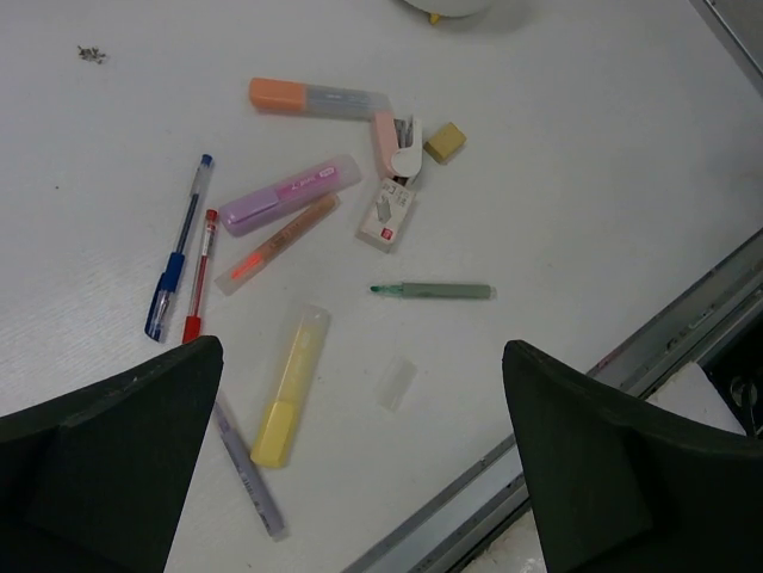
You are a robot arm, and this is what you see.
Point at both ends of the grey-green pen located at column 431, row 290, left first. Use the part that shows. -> column 371, row 289 and column 493, row 291
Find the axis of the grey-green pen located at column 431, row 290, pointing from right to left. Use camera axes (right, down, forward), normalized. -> x=-0.98, y=-0.02, z=-0.21
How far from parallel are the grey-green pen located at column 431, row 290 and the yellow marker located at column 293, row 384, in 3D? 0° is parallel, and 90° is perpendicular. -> 72°
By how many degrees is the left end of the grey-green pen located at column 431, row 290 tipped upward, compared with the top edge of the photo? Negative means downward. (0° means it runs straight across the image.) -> 1
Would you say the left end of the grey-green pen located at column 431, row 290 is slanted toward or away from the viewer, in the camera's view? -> Toward the viewer
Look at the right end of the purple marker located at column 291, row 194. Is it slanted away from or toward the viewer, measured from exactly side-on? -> Away from the viewer
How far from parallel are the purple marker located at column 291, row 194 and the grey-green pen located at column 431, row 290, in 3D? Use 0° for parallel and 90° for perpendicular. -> 31°
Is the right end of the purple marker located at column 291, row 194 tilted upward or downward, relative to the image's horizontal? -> Upward
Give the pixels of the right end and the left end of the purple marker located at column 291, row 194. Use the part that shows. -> column 357, row 164 and column 223, row 225
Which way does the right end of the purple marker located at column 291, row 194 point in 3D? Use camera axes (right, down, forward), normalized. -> x=0.81, y=-0.47, z=0.35
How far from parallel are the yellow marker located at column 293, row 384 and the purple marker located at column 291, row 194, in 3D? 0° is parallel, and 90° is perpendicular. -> 41°
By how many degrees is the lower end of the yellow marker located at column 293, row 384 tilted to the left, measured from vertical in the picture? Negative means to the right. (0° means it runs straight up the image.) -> 19
